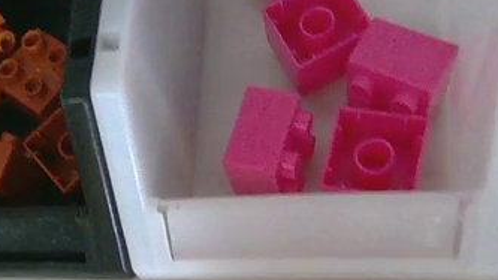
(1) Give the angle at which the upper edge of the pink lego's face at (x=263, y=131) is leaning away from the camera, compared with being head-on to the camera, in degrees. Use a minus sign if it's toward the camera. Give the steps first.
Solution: Normal (right, down, forward): [-0.16, -0.50, -0.85]
Result: 31
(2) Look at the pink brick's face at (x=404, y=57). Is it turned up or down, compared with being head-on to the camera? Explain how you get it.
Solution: Normal (right, down, forward): [-0.14, -0.48, -0.87]
Result: Up.
